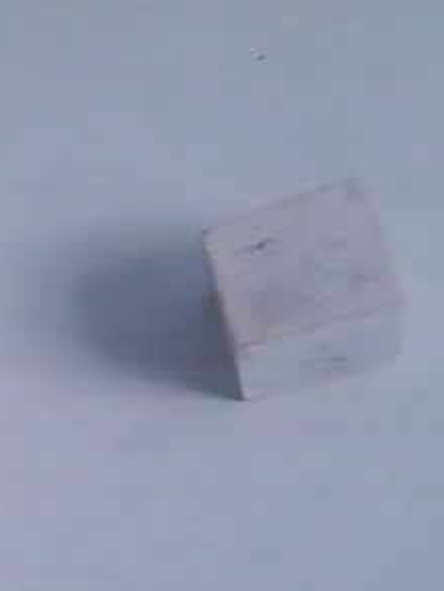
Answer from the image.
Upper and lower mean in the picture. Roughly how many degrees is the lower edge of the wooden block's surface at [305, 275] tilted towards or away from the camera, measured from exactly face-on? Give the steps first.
Normal (right, down, forward): [-0.10, -0.41, -0.91]
Result: 25 deg towards
